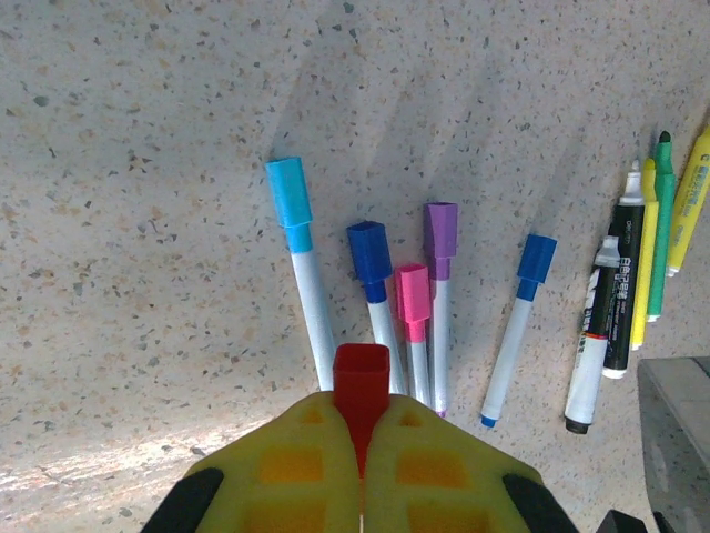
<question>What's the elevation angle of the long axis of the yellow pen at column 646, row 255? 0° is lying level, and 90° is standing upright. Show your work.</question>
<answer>Ends: upper column 654, row 159; lower column 637, row 350
Axis, lower to upper (right, down, forward): x=-0.05, y=-0.98, z=-0.20
Up: x=0.47, y=0.18, z=-0.86
Result: 1°.</answer>
